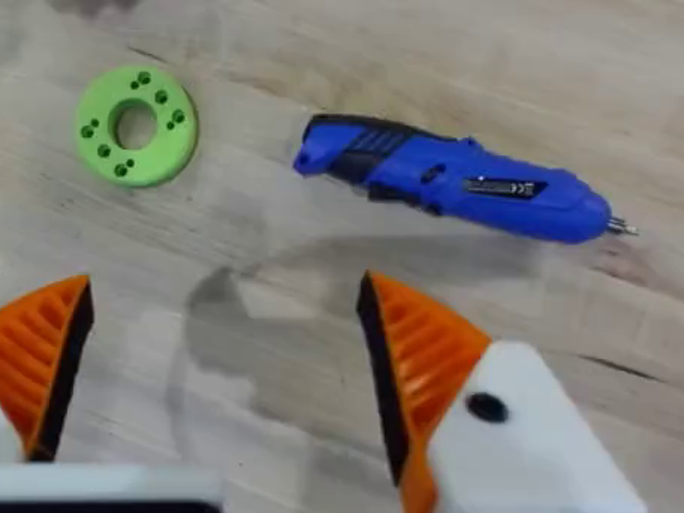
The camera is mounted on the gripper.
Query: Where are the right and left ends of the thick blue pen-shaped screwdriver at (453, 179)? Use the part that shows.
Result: (638, 230) and (302, 136)
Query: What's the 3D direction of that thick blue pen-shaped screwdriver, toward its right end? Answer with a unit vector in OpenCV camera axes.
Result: (0.95, 0.30, 0.06)
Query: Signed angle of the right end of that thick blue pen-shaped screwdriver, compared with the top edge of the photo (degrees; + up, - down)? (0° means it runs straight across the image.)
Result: -16
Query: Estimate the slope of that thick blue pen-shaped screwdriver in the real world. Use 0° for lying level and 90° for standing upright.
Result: 3°
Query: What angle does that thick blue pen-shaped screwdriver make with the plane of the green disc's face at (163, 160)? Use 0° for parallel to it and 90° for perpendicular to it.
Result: 3°
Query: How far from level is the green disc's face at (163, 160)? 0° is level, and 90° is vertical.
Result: 0°
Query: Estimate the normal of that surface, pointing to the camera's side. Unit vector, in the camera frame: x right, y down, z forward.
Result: (0.12, 0.00, -0.99)
